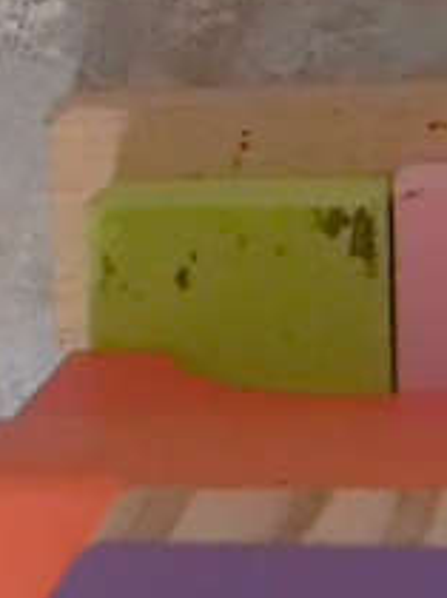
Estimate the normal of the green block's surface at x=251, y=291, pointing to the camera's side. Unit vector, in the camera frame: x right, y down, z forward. [-0.16, 0.00, -0.99]
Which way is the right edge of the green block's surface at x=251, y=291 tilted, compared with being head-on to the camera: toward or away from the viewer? toward
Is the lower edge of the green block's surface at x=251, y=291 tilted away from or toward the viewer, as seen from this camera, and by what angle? 0°
